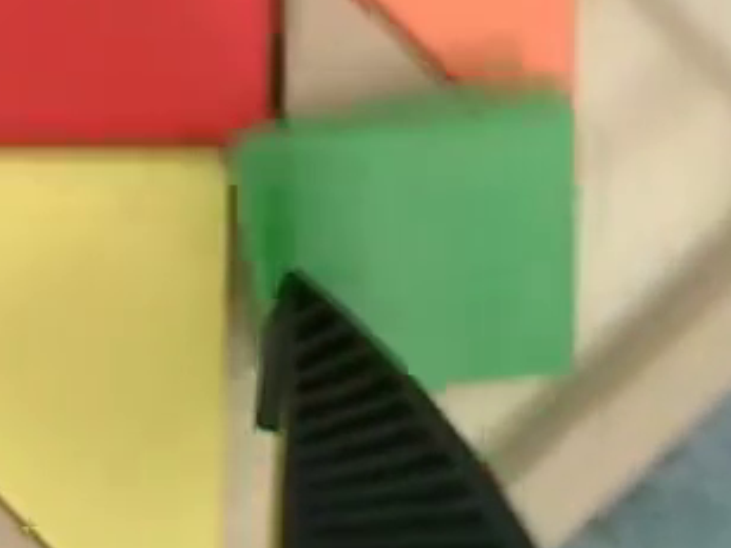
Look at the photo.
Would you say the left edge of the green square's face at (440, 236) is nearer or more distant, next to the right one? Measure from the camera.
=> Nearer.
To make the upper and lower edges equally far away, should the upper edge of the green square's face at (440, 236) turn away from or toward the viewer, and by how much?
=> Turn it 10 deg away from the viewer.
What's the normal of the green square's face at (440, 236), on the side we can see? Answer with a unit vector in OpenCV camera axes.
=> [0.22, 0.20, -0.96]
